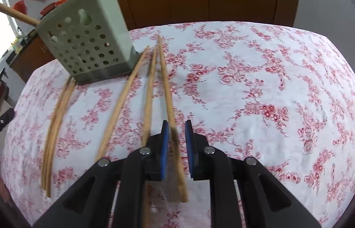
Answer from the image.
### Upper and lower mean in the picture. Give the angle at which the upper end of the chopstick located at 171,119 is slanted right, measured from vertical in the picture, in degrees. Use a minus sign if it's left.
-9

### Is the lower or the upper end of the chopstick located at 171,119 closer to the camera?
lower

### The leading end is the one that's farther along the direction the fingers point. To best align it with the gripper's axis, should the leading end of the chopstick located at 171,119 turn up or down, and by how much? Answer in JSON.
{"turn": "down", "degrees": 37}

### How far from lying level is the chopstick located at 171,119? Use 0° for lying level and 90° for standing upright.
1 deg

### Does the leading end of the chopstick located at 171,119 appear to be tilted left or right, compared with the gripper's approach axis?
left

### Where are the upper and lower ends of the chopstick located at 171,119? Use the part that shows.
159,35 and 185,201

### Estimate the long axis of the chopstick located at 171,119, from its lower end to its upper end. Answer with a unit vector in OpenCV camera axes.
[-0.16, -0.87, 0.48]

